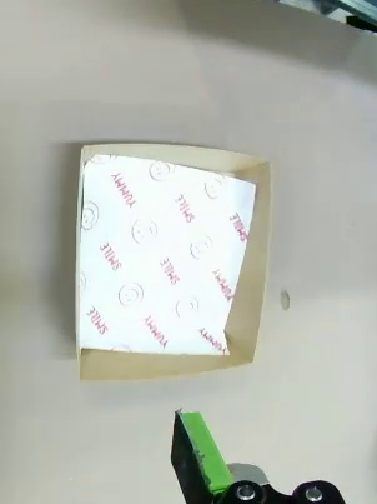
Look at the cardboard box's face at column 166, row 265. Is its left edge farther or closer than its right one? closer
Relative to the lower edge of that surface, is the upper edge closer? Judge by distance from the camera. yes
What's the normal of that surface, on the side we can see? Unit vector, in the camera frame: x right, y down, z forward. [0.43, 0.16, -0.89]
